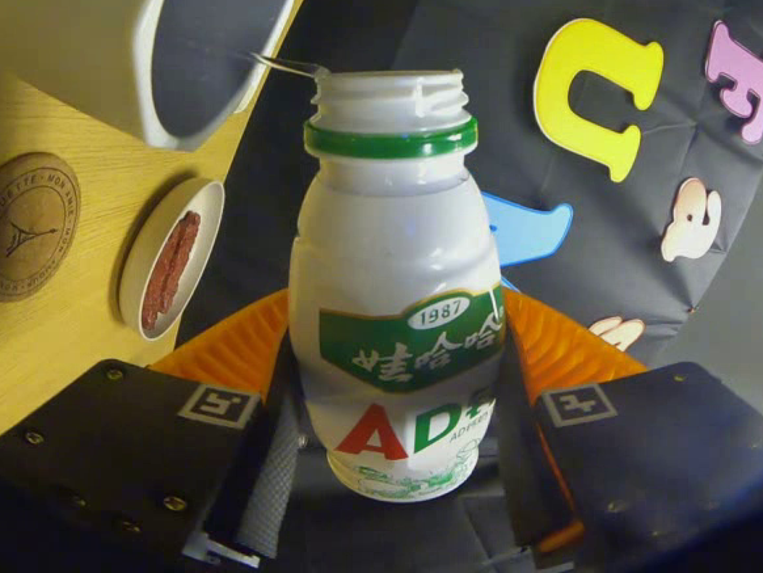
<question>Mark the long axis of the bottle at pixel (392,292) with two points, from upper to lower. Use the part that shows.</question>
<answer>(388,71) and (401,501)</answer>
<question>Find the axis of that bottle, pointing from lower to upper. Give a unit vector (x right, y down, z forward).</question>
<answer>(-0.02, -0.92, -0.39)</answer>
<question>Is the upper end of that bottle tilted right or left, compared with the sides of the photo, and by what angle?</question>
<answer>2 deg left.</answer>
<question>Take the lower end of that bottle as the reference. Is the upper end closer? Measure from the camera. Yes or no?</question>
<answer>Yes.</answer>
